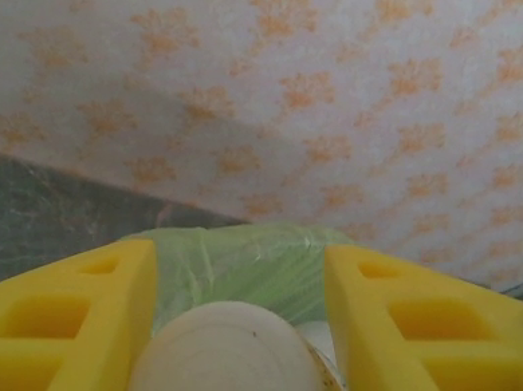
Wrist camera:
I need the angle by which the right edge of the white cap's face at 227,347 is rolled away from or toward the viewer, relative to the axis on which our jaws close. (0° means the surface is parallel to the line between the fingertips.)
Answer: Away from the viewer by 5°.
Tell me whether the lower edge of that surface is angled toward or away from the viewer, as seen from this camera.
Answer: Toward the viewer.
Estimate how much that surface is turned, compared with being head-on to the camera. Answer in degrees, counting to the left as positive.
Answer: -4
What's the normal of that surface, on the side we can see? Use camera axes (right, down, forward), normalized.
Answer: [0.11, -0.59, -0.80]
